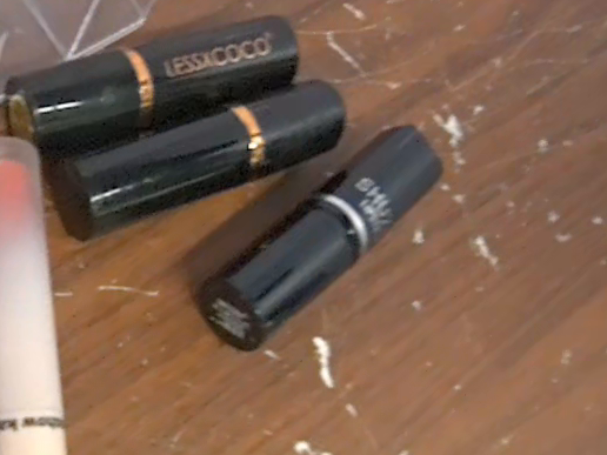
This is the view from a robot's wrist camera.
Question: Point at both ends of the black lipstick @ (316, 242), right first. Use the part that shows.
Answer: (428, 142) and (215, 333)

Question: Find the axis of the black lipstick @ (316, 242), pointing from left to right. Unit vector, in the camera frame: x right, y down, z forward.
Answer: [0.59, -0.52, 0.62]

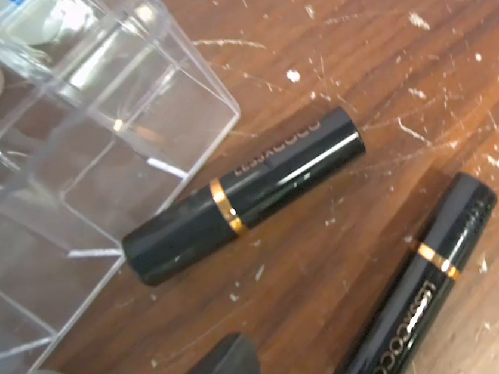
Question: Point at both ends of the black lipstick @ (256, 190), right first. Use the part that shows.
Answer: (357, 129) and (131, 267)

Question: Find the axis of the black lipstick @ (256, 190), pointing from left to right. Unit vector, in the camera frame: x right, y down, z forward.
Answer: [0.86, -0.49, -0.09]

